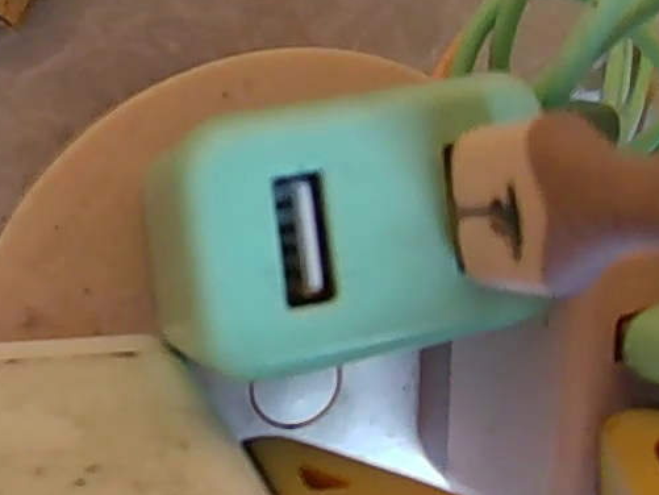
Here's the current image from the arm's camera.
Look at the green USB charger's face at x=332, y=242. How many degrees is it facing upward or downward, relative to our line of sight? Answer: 5° down
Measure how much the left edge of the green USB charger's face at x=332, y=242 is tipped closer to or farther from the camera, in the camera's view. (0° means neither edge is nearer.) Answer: 17° closer
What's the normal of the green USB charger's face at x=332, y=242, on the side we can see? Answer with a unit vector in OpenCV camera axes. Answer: [0.28, 0.09, -0.95]
